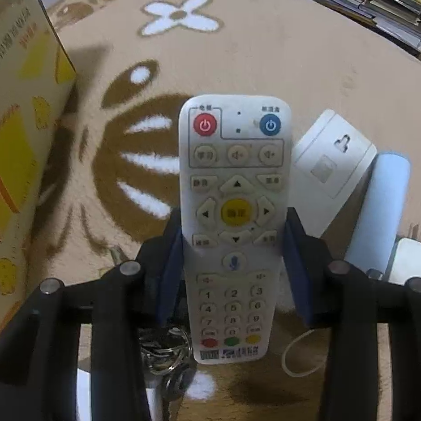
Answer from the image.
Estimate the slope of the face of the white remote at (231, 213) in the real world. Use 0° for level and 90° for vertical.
35 degrees.
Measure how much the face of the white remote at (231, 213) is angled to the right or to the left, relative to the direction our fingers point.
5 degrees right.
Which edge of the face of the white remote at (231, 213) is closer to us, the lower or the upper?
Upper.
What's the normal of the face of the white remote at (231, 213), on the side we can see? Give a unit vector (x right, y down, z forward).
[0.02, 0.32, -0.95]
